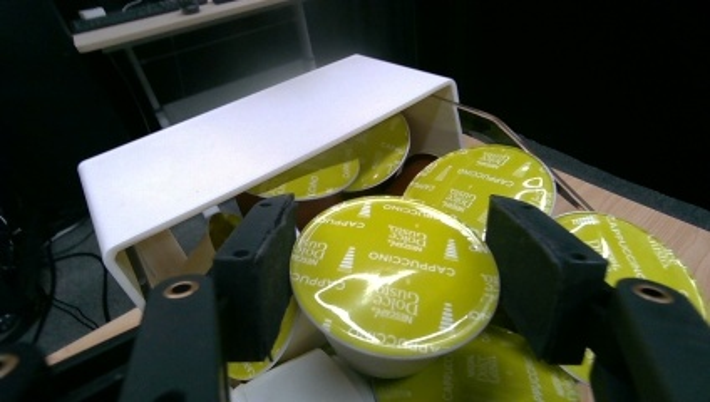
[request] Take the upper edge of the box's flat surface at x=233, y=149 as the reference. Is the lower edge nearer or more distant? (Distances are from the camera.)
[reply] nearer
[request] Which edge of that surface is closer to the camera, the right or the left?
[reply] right
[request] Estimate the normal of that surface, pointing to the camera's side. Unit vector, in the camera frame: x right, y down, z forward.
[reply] (-0.11, -0.76, -0.64)
